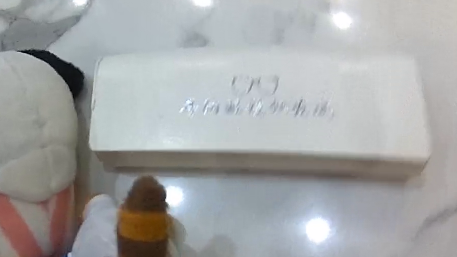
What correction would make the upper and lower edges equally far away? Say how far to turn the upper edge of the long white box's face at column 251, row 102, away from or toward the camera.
Turn it 32° toward the camera

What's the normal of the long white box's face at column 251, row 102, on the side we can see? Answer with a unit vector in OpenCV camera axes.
x=-0.10, y=-0.47, z=-0.88

